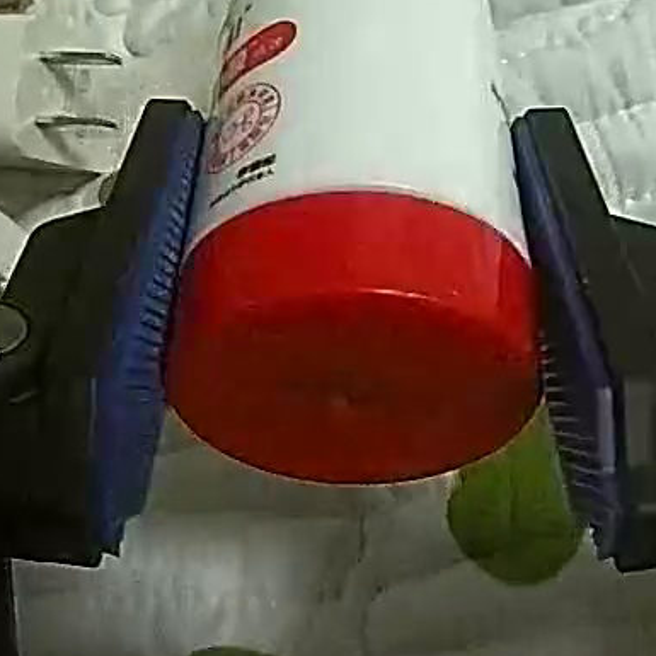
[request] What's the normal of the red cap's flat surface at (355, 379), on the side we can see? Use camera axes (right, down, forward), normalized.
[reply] [-0.05, 0.78, -0.63]
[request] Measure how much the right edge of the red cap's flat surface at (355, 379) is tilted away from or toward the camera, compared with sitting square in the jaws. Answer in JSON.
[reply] {"direction": "toward", "degrees": 1}
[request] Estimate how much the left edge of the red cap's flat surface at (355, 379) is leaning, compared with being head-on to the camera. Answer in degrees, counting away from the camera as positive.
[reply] 3
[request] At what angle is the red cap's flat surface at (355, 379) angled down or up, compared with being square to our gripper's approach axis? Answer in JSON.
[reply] {"direction": "down", "degrees": 11}
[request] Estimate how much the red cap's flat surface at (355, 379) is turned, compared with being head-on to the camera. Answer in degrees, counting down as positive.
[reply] 54
